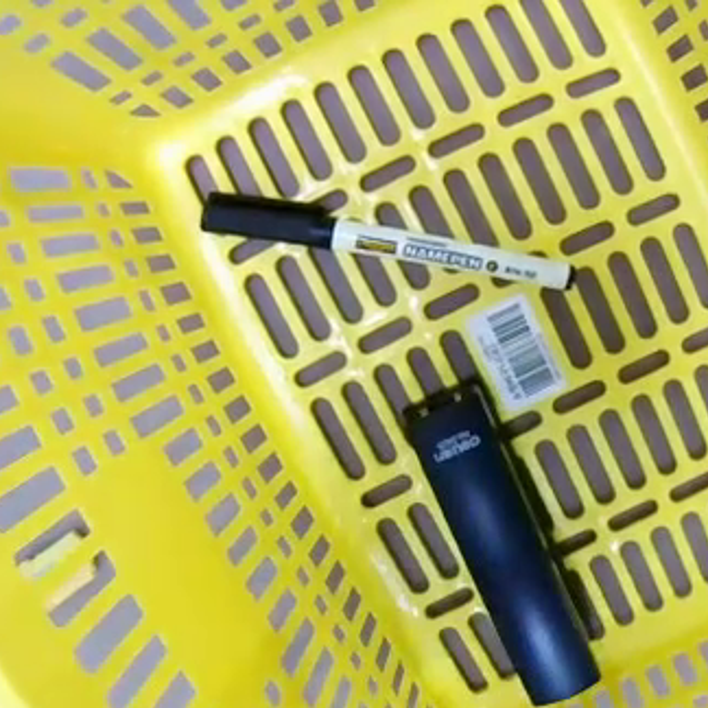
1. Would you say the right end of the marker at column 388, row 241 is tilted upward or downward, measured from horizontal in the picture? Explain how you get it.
Ends: right column 572, row 280; left column 202, row 211
Result: Downward.
